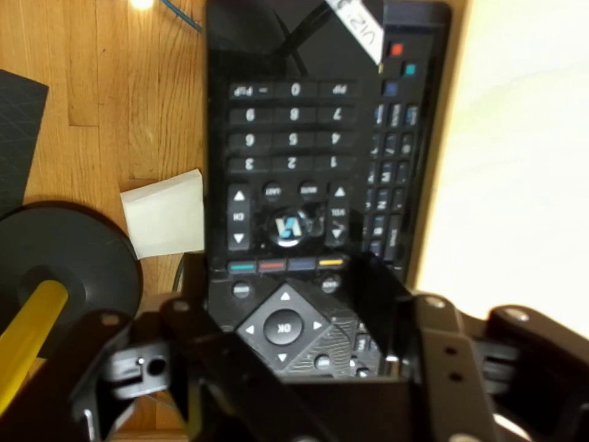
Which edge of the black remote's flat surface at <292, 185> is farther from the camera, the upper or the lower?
the lower edge
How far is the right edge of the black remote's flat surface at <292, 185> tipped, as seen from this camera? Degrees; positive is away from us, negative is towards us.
15
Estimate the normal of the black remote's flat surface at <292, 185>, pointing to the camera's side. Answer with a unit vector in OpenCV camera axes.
[0.26, 0.24, -0.93]
